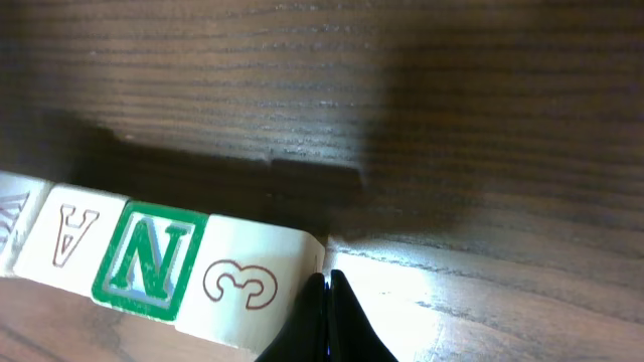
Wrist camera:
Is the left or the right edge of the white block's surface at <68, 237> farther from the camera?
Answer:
left
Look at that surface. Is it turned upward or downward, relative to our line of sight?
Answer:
up
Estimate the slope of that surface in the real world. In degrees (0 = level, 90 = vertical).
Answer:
34°
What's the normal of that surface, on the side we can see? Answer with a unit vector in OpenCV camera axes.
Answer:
[-0.27, -0.31, -0.91]
